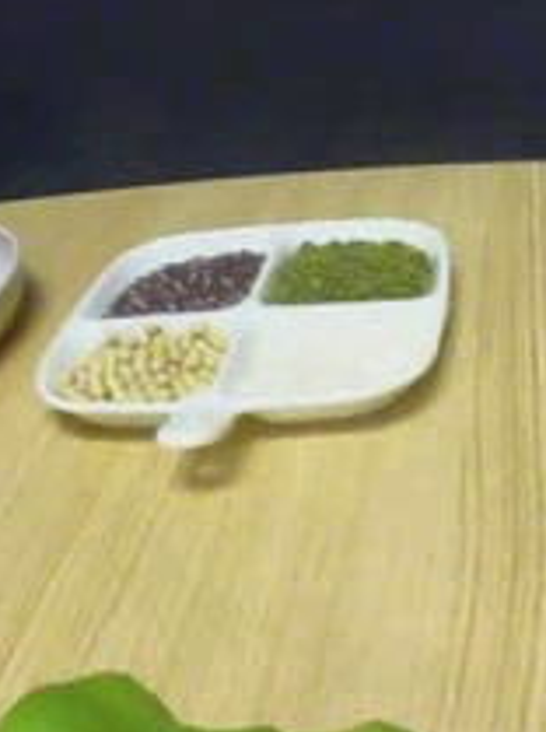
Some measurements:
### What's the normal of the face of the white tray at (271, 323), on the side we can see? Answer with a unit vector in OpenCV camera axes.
(-0.20, -0.83, -0.52)

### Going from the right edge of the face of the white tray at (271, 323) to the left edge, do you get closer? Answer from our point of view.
no

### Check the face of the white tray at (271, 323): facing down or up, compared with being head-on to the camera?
up

